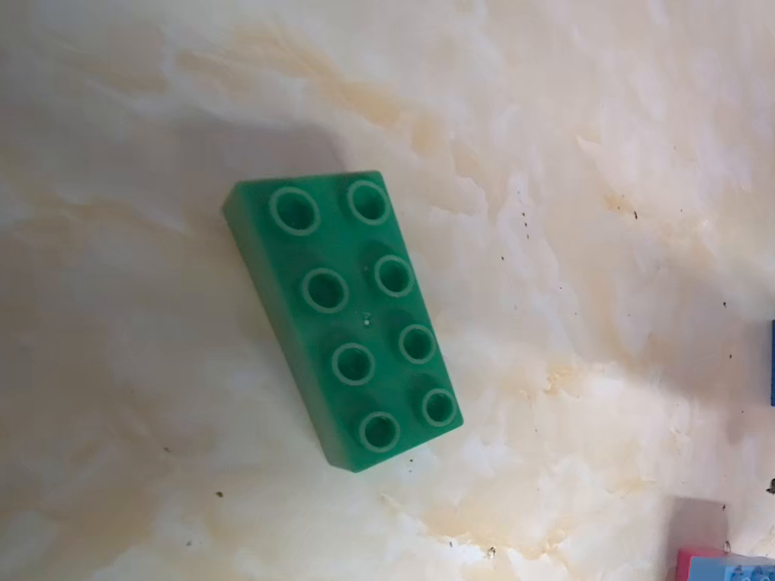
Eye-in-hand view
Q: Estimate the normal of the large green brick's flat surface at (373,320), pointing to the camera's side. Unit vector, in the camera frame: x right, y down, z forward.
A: [0.34, -0.15, -0.93]
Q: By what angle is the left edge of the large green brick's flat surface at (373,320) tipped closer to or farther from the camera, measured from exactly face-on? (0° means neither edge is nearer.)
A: closer by 19 degrees
